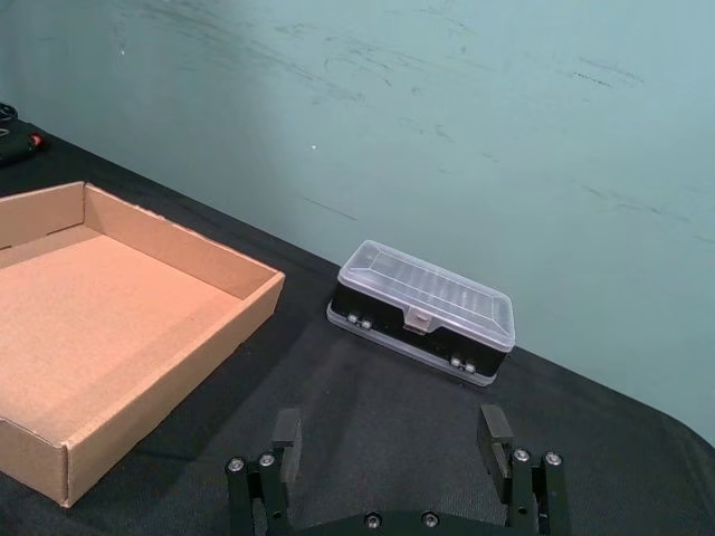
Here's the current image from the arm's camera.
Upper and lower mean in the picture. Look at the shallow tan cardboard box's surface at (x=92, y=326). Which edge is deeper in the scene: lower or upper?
the upper edge
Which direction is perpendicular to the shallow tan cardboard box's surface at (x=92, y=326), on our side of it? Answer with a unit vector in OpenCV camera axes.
(0.31, -0.84, -0.44)
